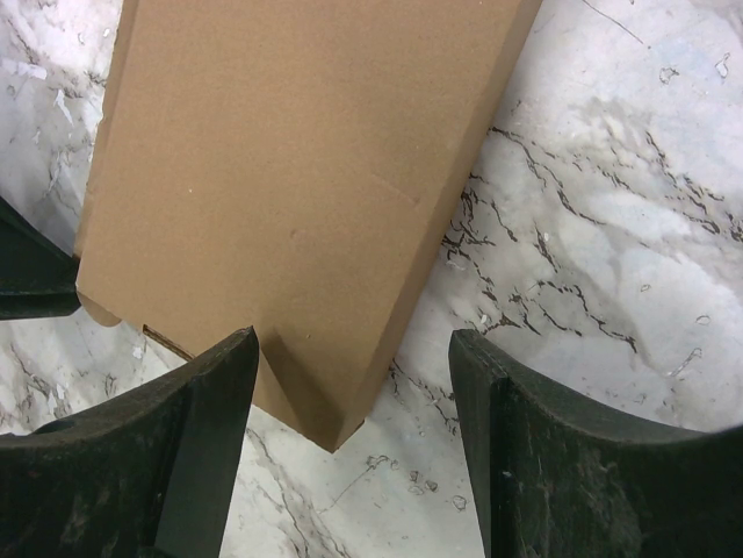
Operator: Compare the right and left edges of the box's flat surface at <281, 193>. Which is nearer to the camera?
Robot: Right
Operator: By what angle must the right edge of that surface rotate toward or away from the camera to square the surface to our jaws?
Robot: Turn it 22 degrees away from the camera
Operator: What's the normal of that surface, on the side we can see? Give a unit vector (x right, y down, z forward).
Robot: (-0.36, 0.10, -0.93)
